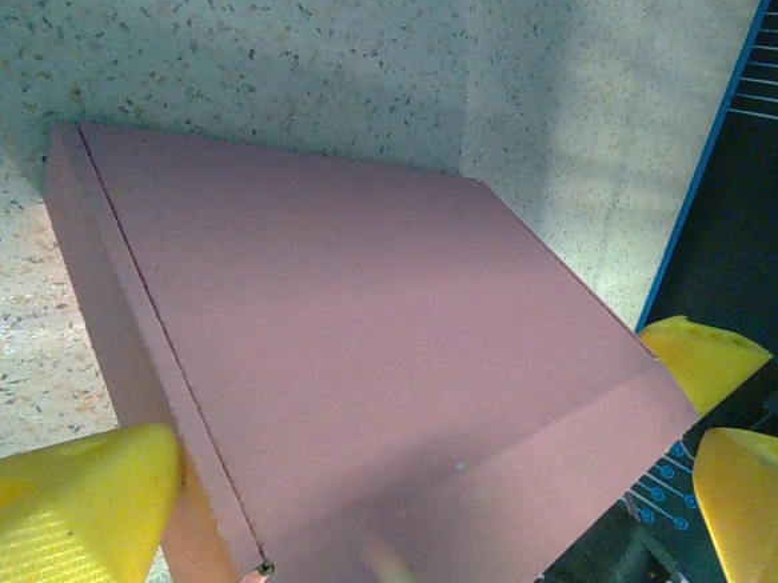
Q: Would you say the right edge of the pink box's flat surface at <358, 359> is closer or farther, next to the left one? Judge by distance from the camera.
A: farther
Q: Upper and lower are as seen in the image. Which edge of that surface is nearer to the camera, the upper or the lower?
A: the lower edge
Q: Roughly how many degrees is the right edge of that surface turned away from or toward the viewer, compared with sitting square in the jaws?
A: 30° away from the viewer
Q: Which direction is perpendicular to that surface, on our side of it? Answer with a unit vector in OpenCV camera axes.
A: (0.45, -0.68, -0.58)
